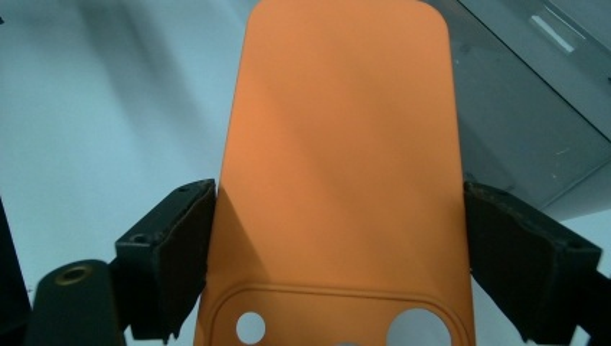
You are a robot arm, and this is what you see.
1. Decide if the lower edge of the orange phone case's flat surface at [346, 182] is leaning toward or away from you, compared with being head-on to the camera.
toward me
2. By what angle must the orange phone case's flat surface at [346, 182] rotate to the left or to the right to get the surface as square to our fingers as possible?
0°
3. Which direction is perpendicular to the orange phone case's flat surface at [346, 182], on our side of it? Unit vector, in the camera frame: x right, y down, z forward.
[0.00, -0.25, -0.97]
